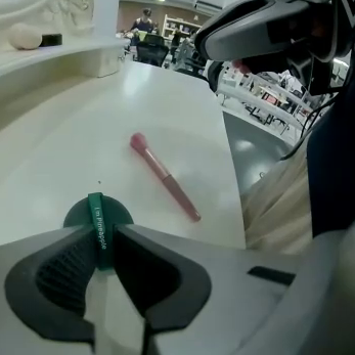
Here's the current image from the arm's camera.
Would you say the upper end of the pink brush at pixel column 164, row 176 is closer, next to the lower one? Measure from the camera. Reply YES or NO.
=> NO
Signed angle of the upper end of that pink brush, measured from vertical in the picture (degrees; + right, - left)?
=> -38
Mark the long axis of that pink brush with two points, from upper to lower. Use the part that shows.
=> column 131, row 136 and column 198, row 220
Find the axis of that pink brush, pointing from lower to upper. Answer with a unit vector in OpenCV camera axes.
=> (-0.62, -0.75, 0.22)
